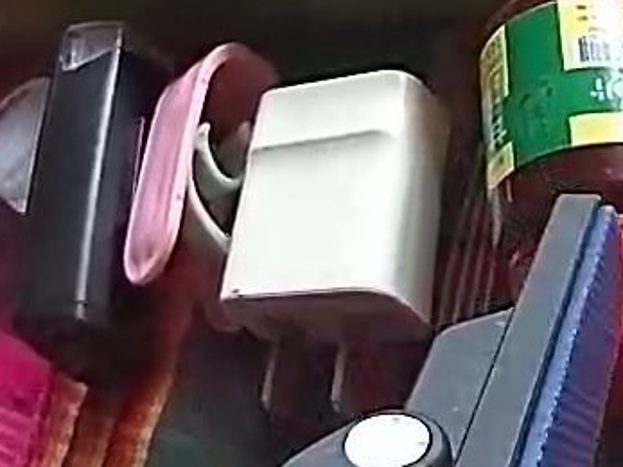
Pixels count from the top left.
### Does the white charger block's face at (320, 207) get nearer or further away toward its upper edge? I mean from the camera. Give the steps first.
Normal (right, down, forward): [-0.51, -0.43, -0.74]
Result: Further away

